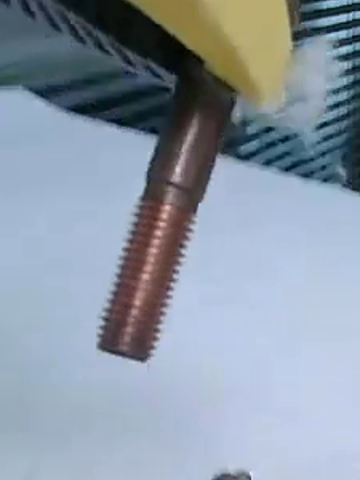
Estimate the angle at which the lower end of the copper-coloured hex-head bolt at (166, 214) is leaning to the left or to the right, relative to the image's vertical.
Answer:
17 deg left
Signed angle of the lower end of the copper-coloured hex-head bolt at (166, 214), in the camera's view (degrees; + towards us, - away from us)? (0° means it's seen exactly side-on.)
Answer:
14
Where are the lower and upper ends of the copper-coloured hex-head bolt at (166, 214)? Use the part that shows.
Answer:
(121, 356) and (211, 68)
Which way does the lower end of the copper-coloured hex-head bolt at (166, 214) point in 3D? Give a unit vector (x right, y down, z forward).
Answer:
(-0.30, 0.93, -0.21)
